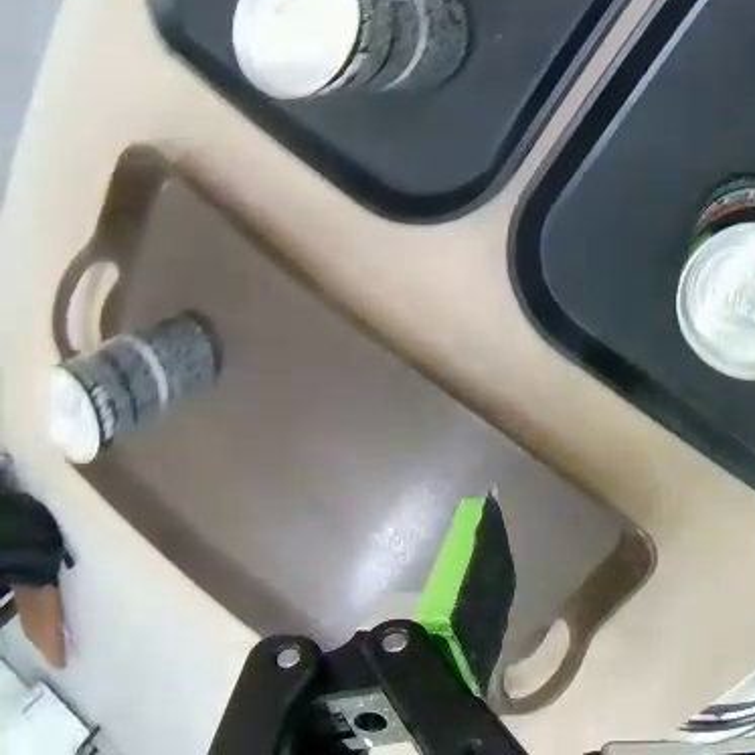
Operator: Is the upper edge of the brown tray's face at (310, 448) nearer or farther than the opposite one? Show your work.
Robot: Normal (right, down, forward): [-0.44, 0.40, -0.80]
Result: Nearer
